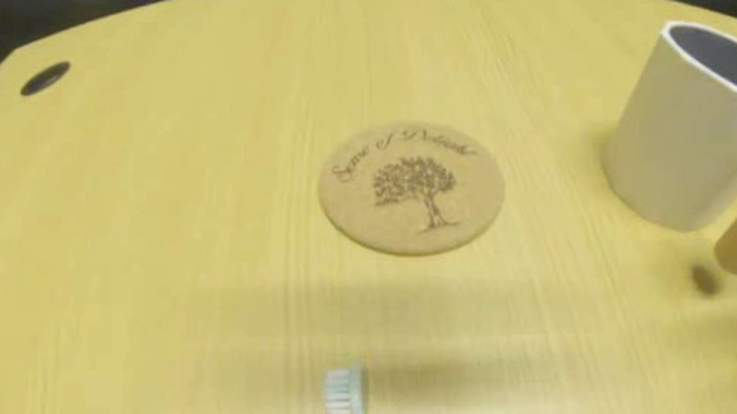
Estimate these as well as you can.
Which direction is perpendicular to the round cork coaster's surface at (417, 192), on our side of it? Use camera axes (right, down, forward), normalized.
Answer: x=-0.10, y=-0.63, z=-0.77
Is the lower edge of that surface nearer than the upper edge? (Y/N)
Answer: Y
